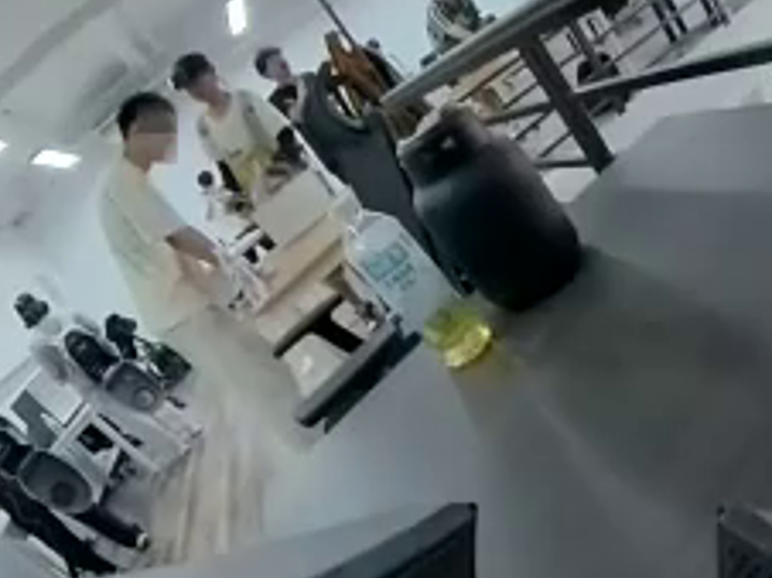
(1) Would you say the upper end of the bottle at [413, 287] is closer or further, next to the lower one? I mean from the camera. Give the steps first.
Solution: Ends: upper [348, 217]; lower [478, 355]
Axis, lower to upper (right, down, forward): x=-0.65, y=-0.67, z=-0.35
Result: Closer.
